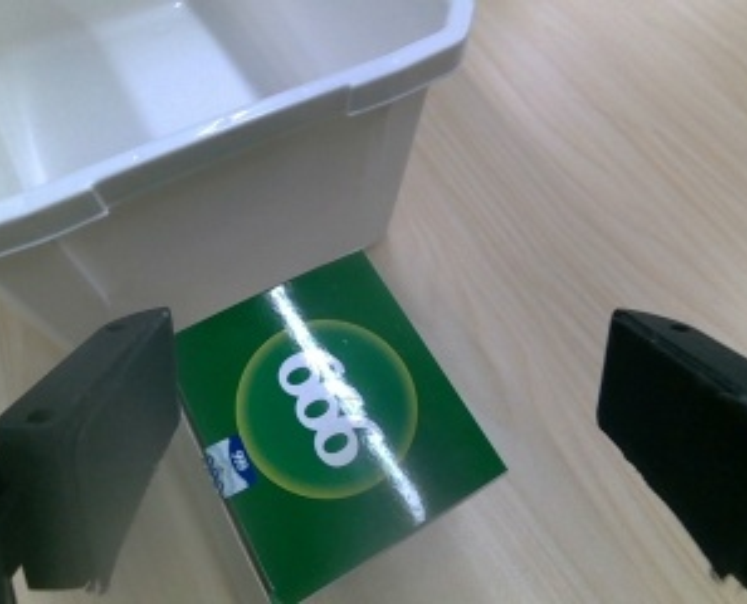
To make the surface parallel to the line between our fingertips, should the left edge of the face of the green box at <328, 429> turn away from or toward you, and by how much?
Turn it 2 degrees away from me
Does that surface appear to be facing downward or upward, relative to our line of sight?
Up
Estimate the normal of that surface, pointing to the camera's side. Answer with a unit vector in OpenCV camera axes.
[0.09, -0.42, -0.90]
